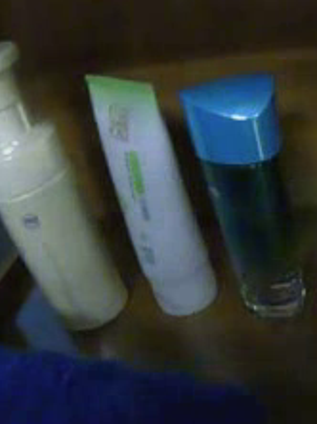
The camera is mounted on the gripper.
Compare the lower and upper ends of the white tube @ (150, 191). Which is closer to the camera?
the upper end
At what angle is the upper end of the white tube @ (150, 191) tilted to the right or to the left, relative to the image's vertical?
19° to the left
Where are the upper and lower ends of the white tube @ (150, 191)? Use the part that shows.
(113, 67) and (196, 313)
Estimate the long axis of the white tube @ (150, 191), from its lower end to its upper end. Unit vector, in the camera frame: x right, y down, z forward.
x=-0.28, y=-0.84, z=-0.46
